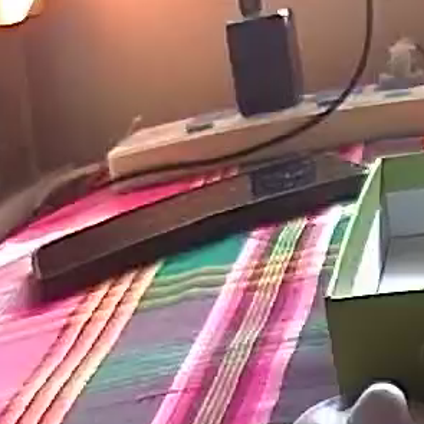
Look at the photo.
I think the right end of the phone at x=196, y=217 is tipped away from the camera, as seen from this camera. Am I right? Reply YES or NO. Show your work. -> Ends: right x=363, y=167; left x=33, y=280
Axis, left to right (right, down, forward): x=0.94, y=-0.28, z=0.22
Result: YES
